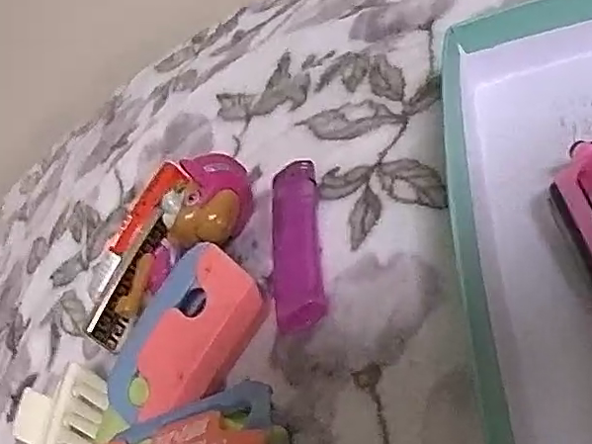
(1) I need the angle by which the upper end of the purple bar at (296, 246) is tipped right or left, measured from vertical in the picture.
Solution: left by 2 degrees
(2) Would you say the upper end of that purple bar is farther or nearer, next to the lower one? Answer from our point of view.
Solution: farther
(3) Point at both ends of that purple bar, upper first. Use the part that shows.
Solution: (295, 160) and (302, 331)
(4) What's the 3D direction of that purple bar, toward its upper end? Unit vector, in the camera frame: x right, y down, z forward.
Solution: x=-0.05, y=-0.68, z=0.73
